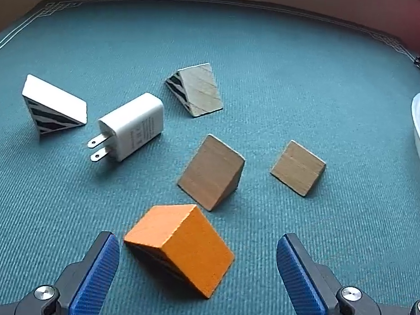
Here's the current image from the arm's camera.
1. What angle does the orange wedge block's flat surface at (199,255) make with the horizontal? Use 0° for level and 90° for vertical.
45°
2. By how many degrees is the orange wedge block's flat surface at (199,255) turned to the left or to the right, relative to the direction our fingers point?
Right by 41°
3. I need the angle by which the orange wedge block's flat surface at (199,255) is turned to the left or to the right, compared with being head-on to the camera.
Right by 40°
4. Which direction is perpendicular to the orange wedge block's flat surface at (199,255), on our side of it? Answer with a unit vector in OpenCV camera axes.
(0.67, -0.15, -0.73)
